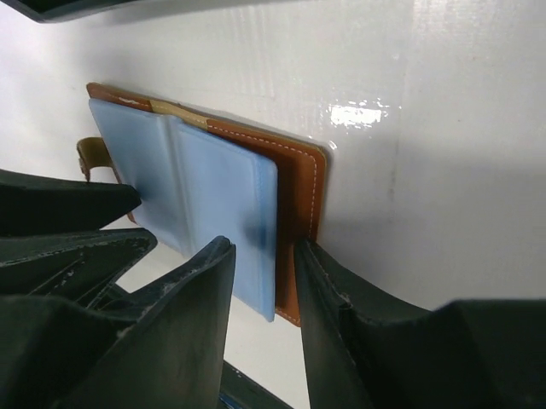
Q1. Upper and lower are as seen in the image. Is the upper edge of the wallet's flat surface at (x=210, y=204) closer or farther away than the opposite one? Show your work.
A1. Normal (right, down, forward): x=-0.65, y=0.42, z=-0.63
Result: closer

